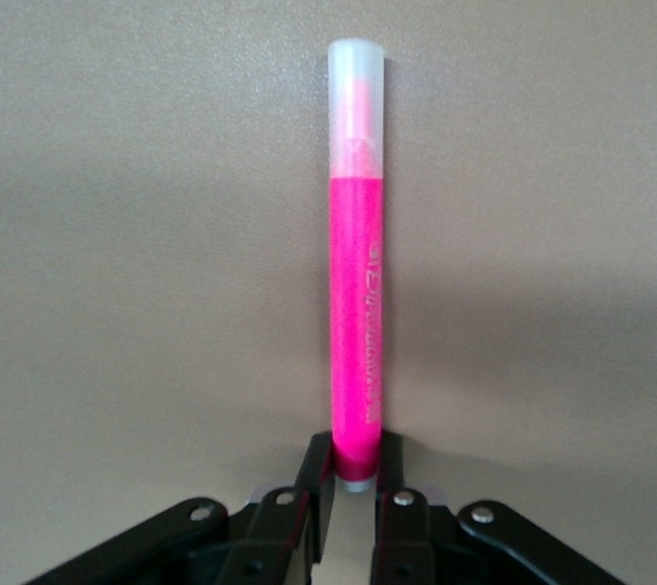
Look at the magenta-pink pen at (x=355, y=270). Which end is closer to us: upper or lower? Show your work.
Ends: upper (x=357, y=40); lower (x=354, y=490)
Axis, lower to upper (right, down, forward): x=0.00, y=-0.99, z=-0.17
Result: Upper.
